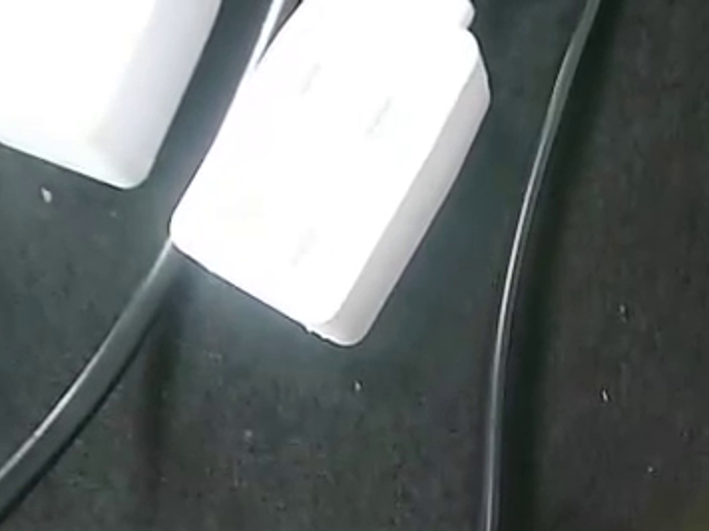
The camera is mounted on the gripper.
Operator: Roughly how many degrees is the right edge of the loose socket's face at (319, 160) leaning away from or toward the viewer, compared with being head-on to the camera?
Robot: toward the viewer by 13 degrees
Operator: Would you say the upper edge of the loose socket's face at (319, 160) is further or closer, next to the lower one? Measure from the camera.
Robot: further
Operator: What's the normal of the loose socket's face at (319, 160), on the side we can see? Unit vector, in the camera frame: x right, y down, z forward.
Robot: (-0.19, -0.20, -0.96)
